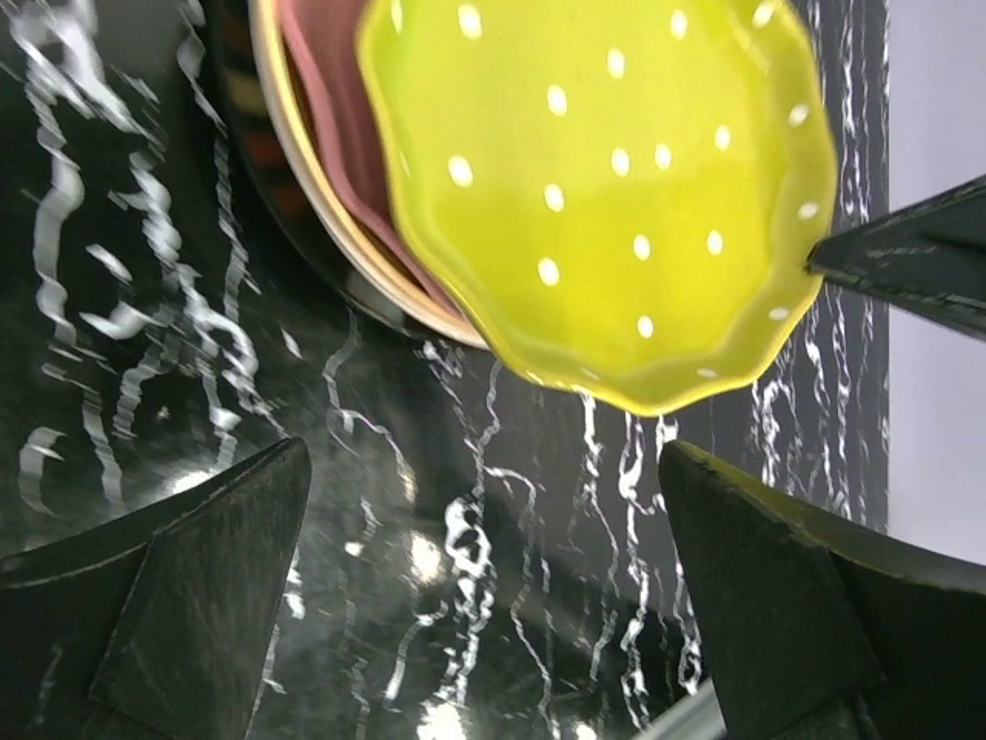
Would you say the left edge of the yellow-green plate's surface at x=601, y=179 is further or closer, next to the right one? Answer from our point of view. closer
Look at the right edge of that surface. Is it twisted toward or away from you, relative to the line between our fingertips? away from me
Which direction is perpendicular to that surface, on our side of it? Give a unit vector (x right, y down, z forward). x=0.47, y=-0.02, z=-0.88
